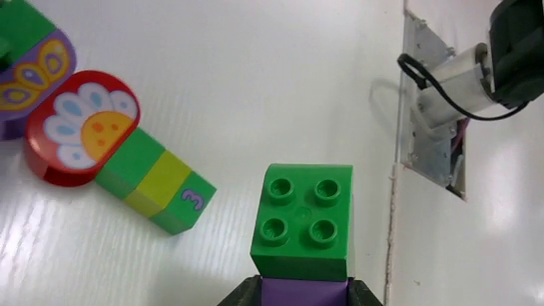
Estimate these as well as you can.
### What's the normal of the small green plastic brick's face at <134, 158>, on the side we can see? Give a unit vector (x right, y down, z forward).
[0.52, -0.30, -0.80]

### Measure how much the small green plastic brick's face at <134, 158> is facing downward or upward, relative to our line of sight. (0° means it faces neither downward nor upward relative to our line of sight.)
18° up

